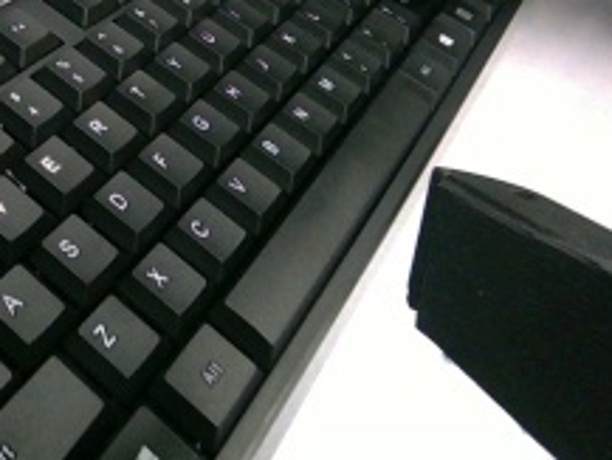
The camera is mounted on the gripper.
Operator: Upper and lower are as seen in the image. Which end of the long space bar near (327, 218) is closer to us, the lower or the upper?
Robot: lower
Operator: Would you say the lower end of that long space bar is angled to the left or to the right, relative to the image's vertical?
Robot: left
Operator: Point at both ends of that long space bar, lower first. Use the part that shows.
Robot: (238, 347) and (421, 81)
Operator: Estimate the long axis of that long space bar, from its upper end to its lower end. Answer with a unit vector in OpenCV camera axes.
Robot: (-0.41, 0.60, -0.69)
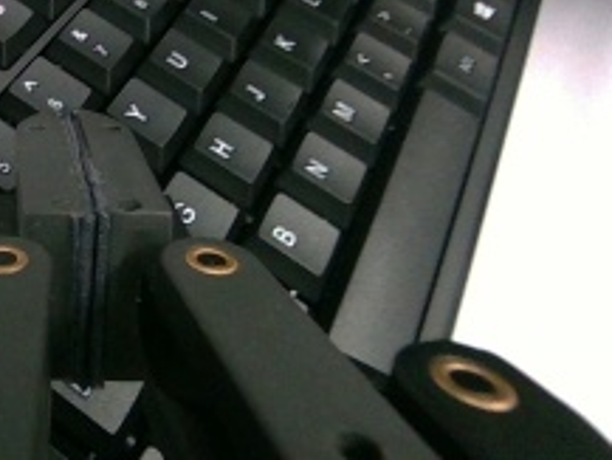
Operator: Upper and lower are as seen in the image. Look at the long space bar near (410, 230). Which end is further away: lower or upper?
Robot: upper
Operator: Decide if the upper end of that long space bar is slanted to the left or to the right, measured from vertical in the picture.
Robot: right
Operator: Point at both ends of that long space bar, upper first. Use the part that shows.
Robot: (458, 96) and (362, 362)
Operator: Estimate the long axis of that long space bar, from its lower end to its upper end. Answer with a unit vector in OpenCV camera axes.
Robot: (0.35, -0.75, 0.57)
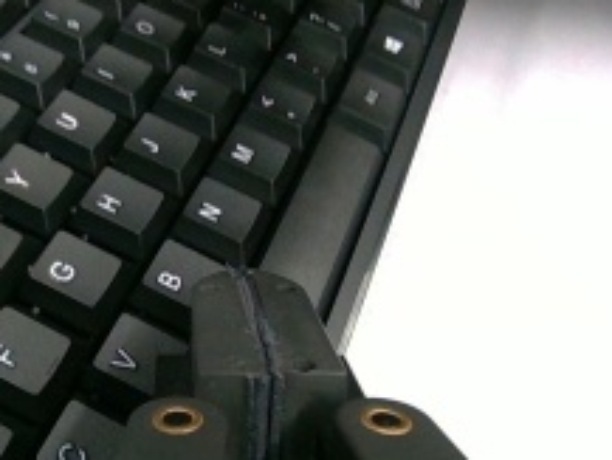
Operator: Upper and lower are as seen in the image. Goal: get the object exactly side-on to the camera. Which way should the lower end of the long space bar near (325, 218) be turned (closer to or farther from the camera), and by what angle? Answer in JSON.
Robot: {"turn": "farther", "degrees": 41}
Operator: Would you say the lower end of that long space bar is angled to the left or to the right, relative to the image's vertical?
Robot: left
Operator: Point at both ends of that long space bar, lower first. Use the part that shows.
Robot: (291, 301) and (360, 132)
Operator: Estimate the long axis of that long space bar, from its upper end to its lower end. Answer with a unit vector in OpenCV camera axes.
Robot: (-0.30, 0.73, -0.62)
